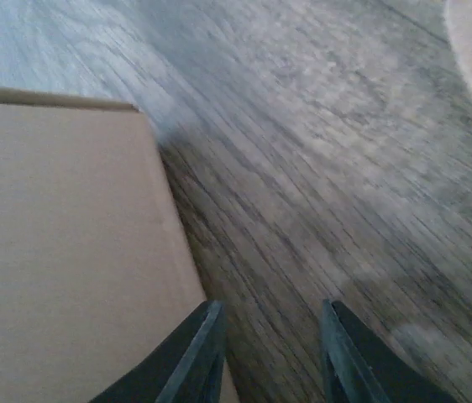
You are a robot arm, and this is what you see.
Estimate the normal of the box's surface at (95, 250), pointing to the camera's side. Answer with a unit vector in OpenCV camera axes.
(0.54, -0.51, -0.67)
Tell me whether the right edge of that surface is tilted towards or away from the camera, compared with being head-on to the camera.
away
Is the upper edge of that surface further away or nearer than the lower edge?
further away
